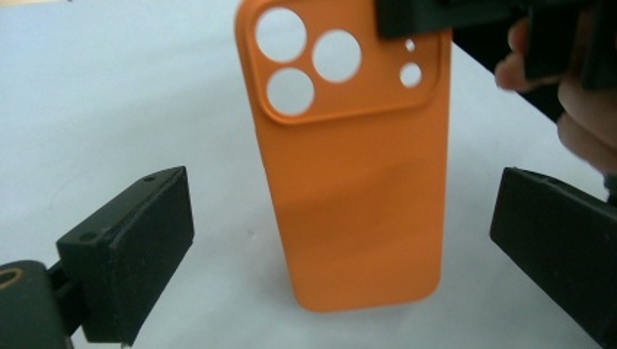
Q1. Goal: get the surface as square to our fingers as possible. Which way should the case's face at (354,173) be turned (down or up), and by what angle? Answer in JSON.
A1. {"turn": "up", "degrees": 8}

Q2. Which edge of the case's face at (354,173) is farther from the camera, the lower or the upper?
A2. The lower edge.

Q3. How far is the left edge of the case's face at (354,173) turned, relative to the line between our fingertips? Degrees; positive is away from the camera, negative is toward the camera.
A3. -4

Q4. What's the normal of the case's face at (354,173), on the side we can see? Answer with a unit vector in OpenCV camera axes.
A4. [0.07, 0.44, -0.90]

